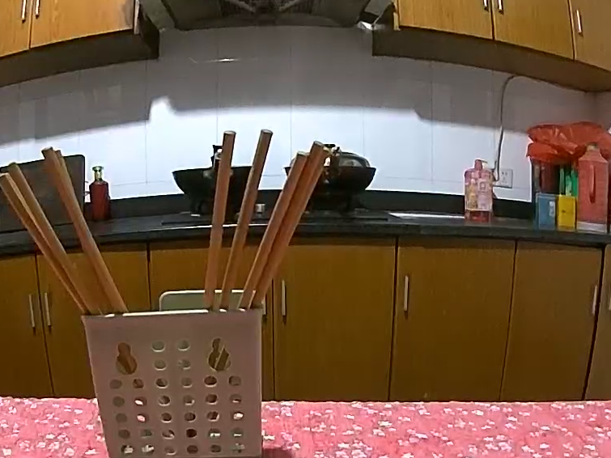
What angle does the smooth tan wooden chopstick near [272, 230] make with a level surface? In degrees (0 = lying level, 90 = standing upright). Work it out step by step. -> Ends: lower [242, 308]; upper [303, 153]
Axis, upper to lower (right, down, forward): [-0.37, 0.87, 0.33]
Up: [0.01, -1.00, -0.08]
Result: 64°
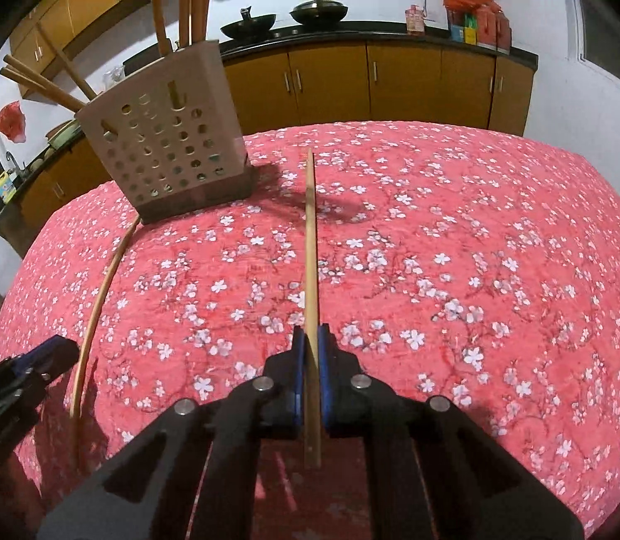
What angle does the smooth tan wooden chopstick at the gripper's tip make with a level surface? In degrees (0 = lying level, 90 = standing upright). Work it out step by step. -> Ends: upper [310, 148]; lower [313, 468]
Axis, lower to upper (right, down, forward): [0.00, -0.79, 0.62]
Up: [-0.13, -0.61, -0.78]
Result: 1°
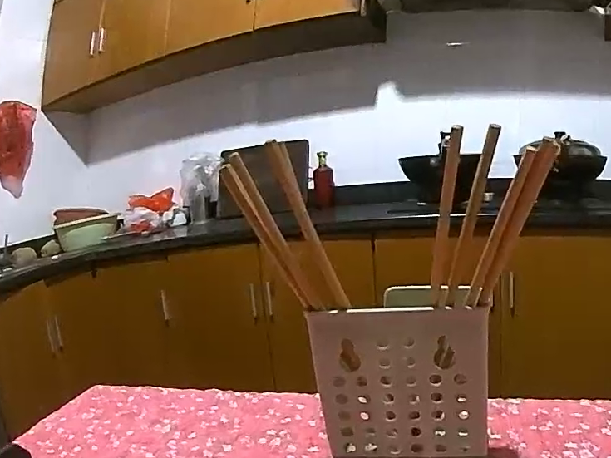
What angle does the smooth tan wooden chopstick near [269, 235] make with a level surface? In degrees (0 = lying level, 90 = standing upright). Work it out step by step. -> Ends: lower [314, 312]; upper [227, 157]
Axis, upper to lower (right, down, forward): [0.49, 0.85, 0.19]
Up: [-0.08, -0.99, -0.07]
Result: 64°
